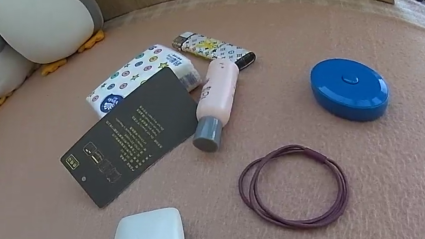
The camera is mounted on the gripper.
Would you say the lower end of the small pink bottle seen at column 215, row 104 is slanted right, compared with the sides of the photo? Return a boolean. False
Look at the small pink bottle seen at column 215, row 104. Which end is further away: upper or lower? The upper end.
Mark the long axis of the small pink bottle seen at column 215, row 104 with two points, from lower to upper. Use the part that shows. column 205, row 151 and column 225, row 58
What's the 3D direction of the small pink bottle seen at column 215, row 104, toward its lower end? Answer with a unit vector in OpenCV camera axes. (-0.19, 0.82, -0.53)
